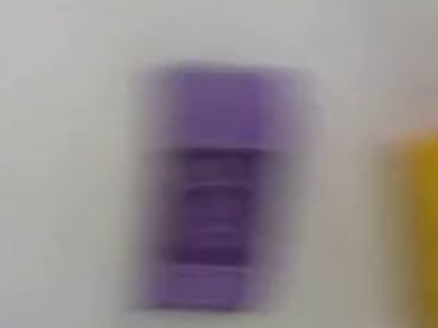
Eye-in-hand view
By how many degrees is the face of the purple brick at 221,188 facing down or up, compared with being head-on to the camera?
down by 13°
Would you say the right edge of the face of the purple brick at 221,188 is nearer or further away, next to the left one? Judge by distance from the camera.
further away
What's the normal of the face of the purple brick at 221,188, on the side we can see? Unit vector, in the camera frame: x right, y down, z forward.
(0.15, 0.20, -0.97)
